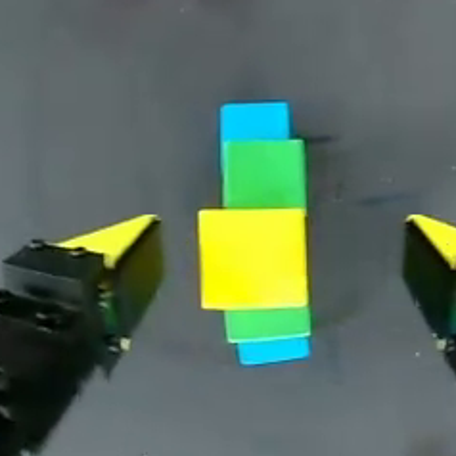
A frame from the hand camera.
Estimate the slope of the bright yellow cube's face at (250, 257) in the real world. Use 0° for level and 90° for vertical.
2 degrees

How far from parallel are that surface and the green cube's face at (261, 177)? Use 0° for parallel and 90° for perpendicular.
1 degree

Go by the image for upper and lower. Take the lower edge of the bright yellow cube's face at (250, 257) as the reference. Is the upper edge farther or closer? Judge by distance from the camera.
closer

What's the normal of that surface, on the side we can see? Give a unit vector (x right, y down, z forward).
(-0.02, 0.09, -1.00)

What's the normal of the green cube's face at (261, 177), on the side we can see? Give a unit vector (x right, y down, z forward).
(-0.03, 0.07, -1.00)

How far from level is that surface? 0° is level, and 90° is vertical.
1 degree

